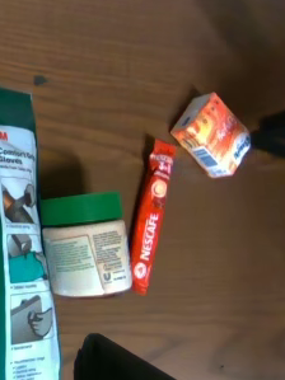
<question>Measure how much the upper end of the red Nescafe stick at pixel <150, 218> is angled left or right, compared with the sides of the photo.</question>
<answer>Right by 11°.</answer>
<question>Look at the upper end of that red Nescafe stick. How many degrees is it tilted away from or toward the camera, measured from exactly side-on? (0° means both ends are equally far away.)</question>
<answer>Away from the camera by 11°.</answer>
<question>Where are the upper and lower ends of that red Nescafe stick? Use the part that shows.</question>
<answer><164, 140> and <135, 293></answer>
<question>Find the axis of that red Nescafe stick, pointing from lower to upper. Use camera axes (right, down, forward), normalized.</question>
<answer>x=0.16, y=-0.96, z=0.24</answer>
